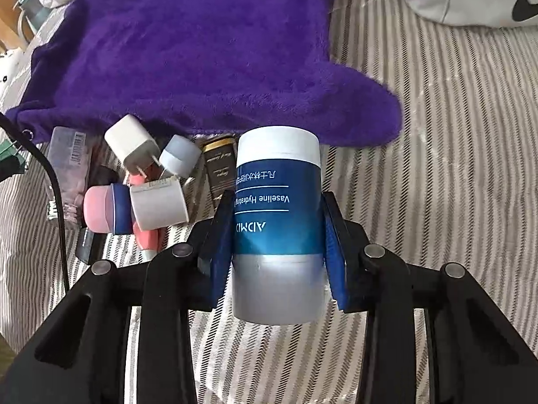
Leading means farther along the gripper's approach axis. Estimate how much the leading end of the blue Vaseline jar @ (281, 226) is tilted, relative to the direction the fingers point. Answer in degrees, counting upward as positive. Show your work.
Ends: upper (282, 126); lower (279, 325)
Axis, lower to upper (right, down, forward): (0.03, -0.99, 0.11)
Fingers: (0.03, -0.50, 0.86)
Result: 54

